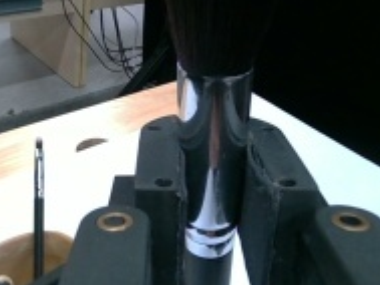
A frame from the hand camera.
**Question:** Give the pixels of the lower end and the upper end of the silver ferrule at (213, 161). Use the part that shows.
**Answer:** (214, 257) and (211, 67)

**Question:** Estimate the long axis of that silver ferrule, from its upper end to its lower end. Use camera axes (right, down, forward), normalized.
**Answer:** [0.04, 0.89, 0.45]

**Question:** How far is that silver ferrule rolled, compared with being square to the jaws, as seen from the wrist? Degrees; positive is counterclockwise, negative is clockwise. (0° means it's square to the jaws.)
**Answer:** 4

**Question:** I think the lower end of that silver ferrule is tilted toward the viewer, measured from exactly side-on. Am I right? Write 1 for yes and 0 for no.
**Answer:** 0

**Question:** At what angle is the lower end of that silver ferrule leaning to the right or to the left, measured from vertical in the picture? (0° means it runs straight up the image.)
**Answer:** 1° to the right

